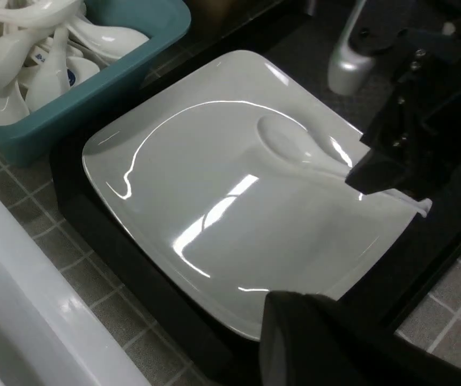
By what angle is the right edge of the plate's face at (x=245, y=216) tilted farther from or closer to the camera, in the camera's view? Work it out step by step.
Normal (right, down, forward): [0.24, -0.51, -0.82]
Result: 18° farther from the camera
